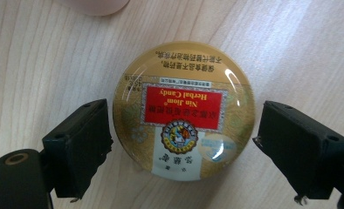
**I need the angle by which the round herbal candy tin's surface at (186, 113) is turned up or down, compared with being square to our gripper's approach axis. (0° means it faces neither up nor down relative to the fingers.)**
9° up

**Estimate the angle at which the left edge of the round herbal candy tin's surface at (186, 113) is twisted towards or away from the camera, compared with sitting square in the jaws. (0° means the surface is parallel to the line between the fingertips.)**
4° away

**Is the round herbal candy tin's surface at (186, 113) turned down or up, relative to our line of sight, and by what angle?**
11° down

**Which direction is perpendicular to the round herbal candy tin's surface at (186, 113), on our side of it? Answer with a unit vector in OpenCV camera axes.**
(-0.05, 0.14, -0.99)

